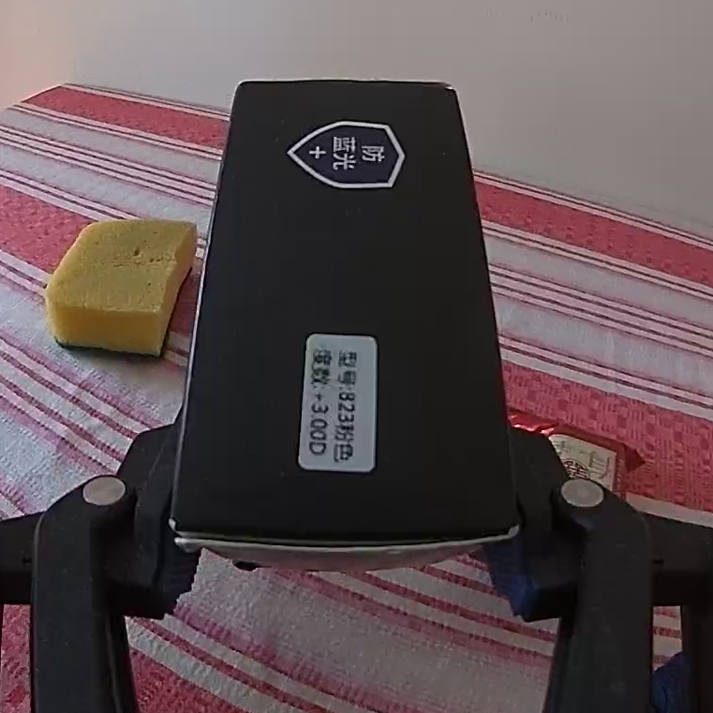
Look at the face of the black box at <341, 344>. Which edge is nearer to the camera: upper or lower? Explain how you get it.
Normal (right, down, forward): (0.05, -0.43, -0.90)
Result: The lower edge.
